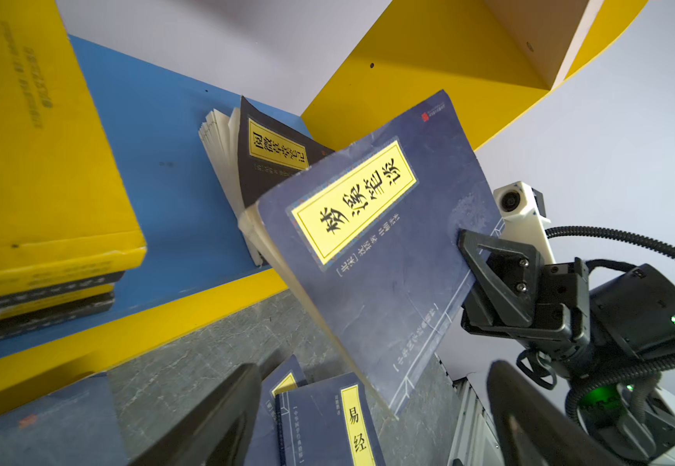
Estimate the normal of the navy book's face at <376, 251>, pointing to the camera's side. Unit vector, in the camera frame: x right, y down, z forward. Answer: [0.55, -0.19, -0.81]
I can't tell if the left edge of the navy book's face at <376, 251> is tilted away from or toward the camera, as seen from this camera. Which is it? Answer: toward the camera
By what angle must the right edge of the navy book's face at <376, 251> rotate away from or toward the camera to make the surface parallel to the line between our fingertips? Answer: turn it toward the camera by 40°
